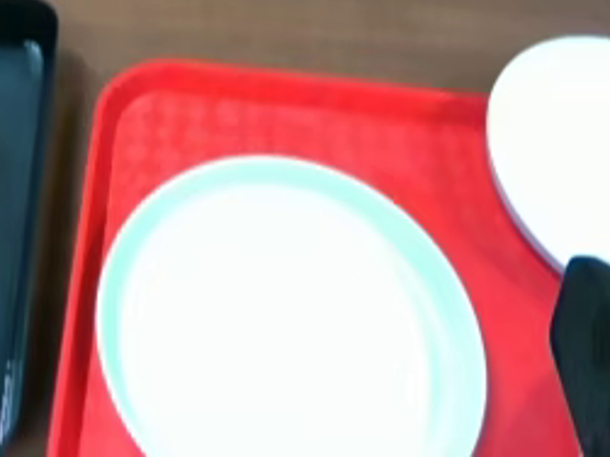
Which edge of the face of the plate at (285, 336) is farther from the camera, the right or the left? Right.
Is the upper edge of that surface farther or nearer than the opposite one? Farther.
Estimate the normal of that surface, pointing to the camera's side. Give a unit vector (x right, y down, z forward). [0.24, -0.49, -0.83]
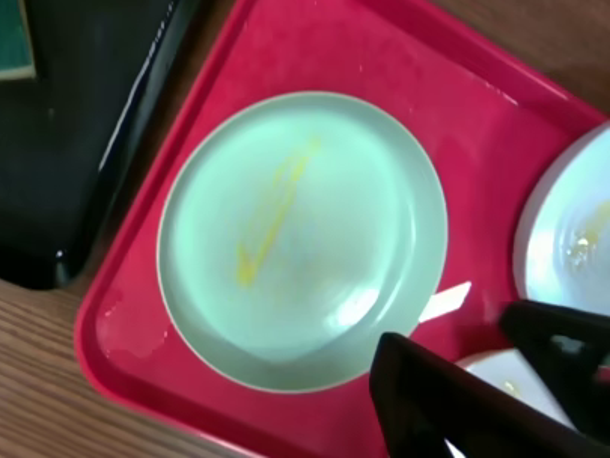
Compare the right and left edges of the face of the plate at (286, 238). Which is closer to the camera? Left.
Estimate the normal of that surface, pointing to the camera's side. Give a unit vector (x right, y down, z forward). [0.44, 0.21, -0.87]
